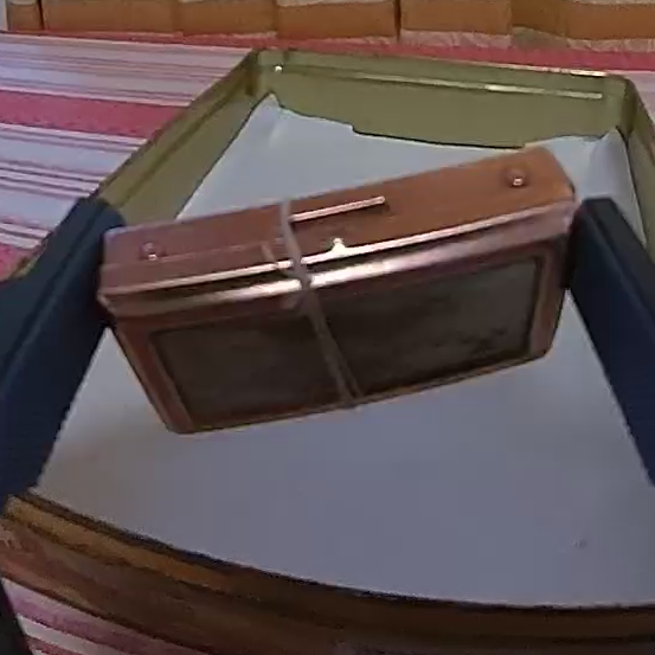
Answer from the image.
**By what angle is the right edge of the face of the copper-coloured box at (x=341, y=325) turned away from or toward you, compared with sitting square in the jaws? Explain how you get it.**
Normal (right, down, forward): x=0.14, y=0.75, z=-0.65
Line between the fingertips: x=1.00, y=0.00, z=-0.01
Result: 8 degrees away.

